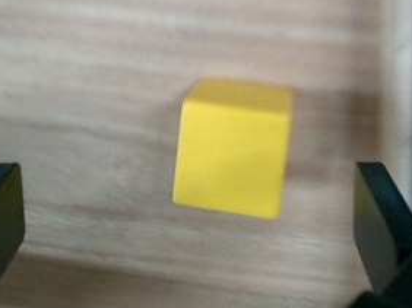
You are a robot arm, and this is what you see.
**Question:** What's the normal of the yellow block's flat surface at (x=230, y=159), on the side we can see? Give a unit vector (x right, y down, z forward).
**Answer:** x=-0.15, y=0.33, z=-0.93

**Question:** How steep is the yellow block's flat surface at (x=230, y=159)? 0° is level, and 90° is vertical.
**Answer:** 7 degrees

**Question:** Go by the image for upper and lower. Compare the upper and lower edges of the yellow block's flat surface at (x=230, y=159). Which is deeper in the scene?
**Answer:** lower

